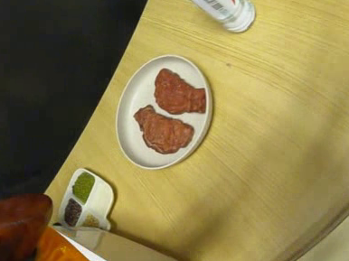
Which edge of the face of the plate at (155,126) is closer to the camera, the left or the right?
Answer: the right edge
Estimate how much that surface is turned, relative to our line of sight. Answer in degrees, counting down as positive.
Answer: -12
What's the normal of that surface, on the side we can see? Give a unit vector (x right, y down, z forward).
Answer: (-0.60, -0.14, -0.79)
